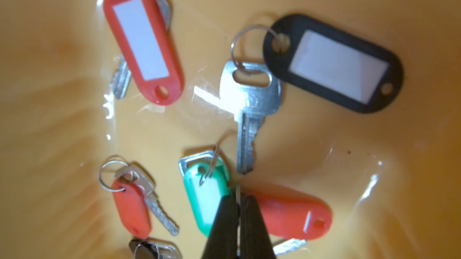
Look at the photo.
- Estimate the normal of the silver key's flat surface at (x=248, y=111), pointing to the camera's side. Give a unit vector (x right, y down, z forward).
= [-0.27, 0.54, -0.80]
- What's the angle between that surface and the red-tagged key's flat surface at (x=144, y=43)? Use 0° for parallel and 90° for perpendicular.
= 4°
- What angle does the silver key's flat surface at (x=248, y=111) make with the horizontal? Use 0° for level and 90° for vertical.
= 1°
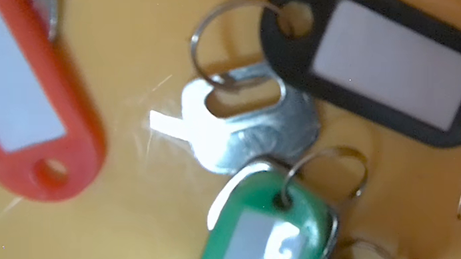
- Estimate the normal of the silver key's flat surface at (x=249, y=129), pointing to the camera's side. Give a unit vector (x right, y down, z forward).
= [-0.27, 0.45, -0.85]
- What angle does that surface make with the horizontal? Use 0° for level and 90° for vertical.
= 2°
